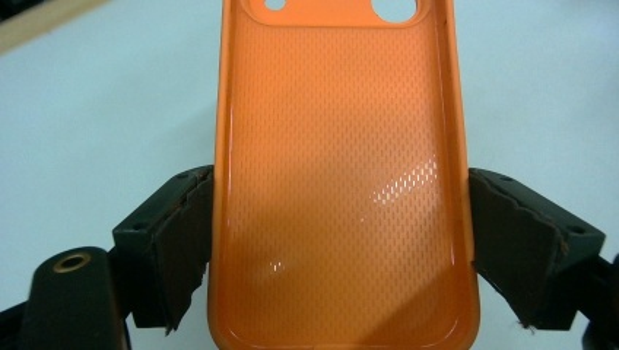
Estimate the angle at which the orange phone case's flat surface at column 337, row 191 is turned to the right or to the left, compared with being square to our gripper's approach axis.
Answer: 1° right
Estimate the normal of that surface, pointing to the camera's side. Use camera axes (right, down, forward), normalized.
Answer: x=0.02, y=-0.18, z=-0.98
